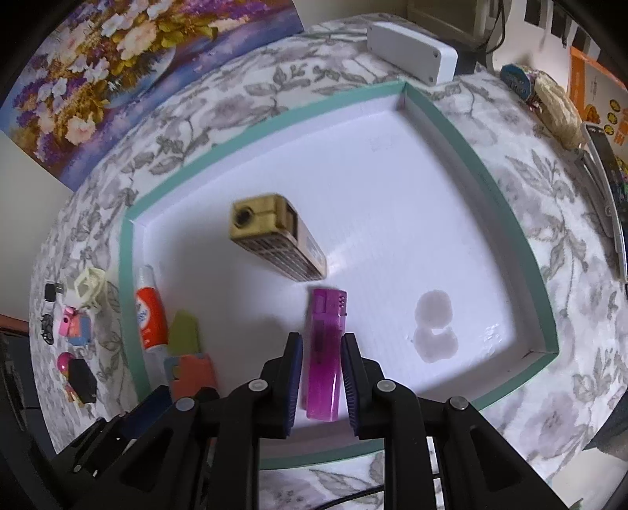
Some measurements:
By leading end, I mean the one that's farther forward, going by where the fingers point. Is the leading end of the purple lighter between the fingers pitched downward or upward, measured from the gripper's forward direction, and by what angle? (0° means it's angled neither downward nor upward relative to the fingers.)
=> 65° up
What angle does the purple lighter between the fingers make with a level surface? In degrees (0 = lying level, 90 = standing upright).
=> 1°
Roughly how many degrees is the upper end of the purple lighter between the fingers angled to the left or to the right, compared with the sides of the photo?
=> 4° right
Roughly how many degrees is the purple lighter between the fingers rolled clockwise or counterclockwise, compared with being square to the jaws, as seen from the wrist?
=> 4° CW
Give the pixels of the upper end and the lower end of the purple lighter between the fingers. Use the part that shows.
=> (329, 289) and (320, 420)
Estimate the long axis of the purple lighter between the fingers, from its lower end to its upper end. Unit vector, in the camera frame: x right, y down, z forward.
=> (0.07, -0.96, 0.26)
